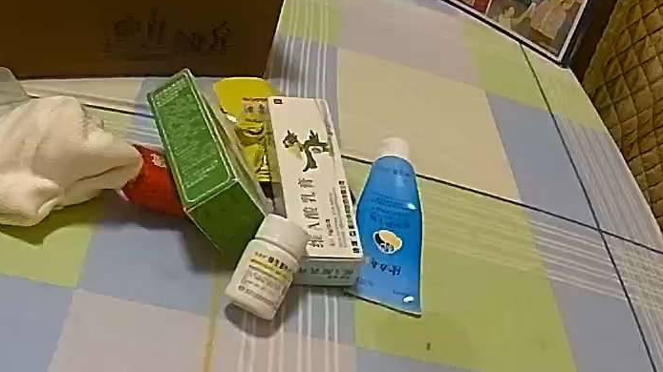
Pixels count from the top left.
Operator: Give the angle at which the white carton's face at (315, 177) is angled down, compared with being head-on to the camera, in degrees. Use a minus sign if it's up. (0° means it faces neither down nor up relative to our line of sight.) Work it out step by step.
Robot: Normal (right, down, forward): [0.22, -0.67, -0.71]
Result: -44
